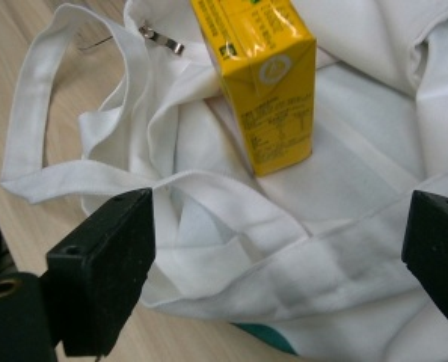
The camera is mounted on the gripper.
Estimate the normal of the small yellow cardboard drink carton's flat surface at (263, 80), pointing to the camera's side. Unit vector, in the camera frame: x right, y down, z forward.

(0.33, 0.83, -0.45)

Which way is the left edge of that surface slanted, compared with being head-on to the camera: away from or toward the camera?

Toward the camera.

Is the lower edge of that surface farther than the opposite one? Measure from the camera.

Yes.

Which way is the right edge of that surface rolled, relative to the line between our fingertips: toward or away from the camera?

Away from the camera.

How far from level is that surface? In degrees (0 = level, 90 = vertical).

90°.

